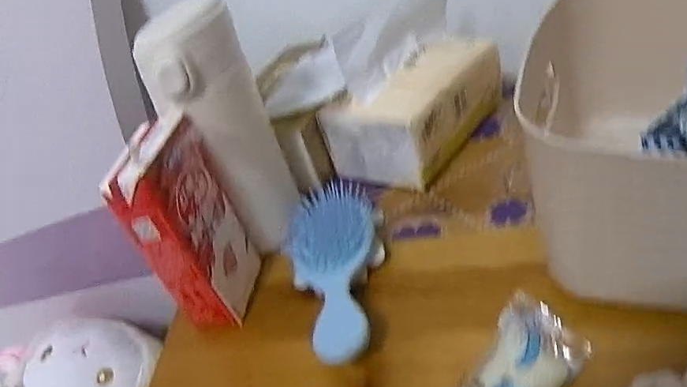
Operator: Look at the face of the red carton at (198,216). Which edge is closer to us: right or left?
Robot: the left edge
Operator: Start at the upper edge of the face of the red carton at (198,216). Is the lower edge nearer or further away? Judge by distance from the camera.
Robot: nearer
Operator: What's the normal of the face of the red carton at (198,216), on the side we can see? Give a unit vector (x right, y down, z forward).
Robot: [0.92, -0.08, -0.39]
